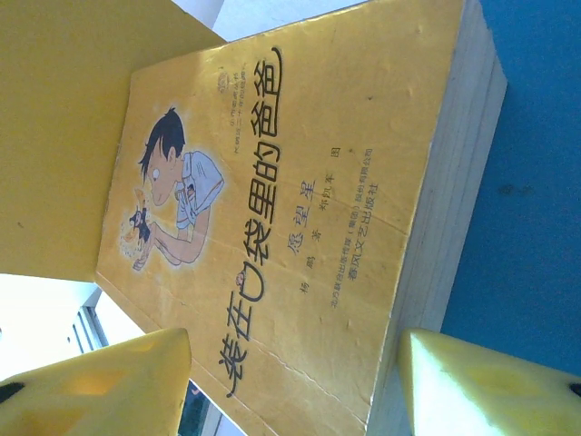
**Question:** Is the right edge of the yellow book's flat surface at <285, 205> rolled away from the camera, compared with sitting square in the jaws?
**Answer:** No.

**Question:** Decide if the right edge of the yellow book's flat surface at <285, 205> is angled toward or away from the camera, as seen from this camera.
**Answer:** Toward.

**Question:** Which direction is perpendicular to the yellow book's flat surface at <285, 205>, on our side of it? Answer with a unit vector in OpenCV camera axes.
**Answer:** [-0.70, -0.11, -0.71]

